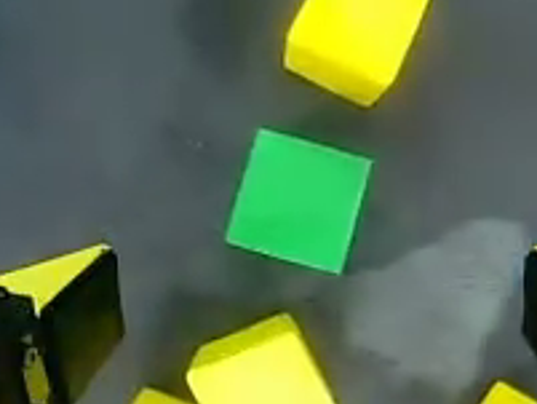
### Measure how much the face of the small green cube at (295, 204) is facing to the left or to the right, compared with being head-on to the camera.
3° to the right

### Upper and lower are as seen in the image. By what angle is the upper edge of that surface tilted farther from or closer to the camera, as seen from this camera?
2° farther from the camera

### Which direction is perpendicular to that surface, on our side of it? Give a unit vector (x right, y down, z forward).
(0.00, -0.03, -1.00)

